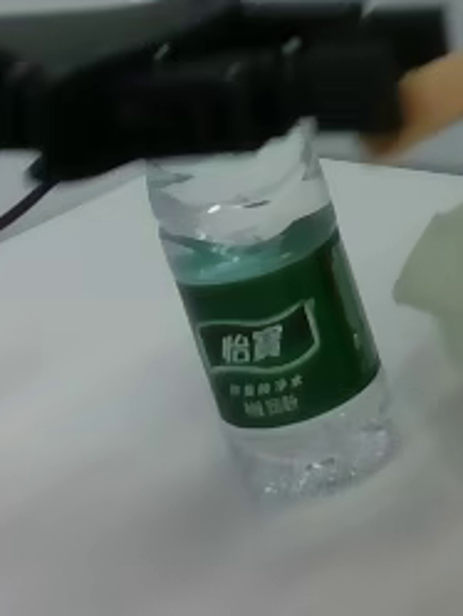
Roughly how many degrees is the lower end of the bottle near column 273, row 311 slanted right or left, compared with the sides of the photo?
18 deg right
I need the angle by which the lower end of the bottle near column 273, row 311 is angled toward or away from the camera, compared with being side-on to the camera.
20 deg away
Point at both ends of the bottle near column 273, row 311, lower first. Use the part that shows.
column 330, row 491 and column 219, row 140
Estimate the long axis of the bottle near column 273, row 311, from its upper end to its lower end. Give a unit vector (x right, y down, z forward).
x=0.30, y=0.90, z=0.33
